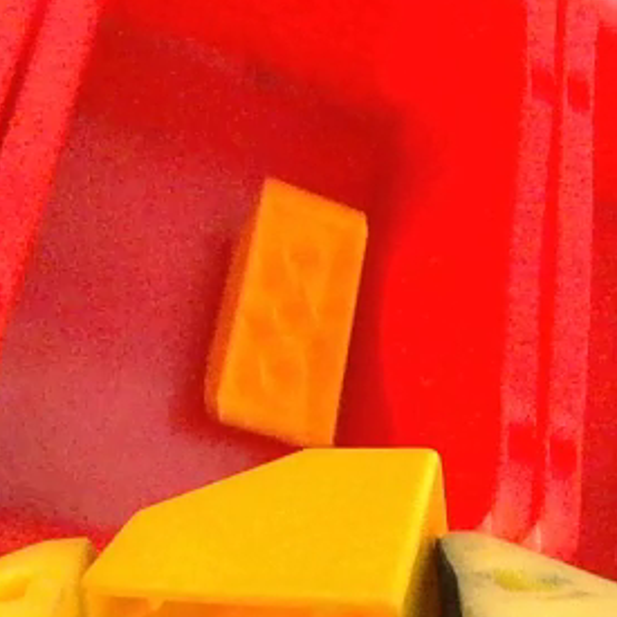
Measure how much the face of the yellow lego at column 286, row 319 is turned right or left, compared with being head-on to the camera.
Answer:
Right by 22°.
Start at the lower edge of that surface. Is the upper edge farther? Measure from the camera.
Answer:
Yep.
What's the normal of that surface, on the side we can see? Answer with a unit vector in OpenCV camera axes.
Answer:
[0.38, -0.24, -0.89]
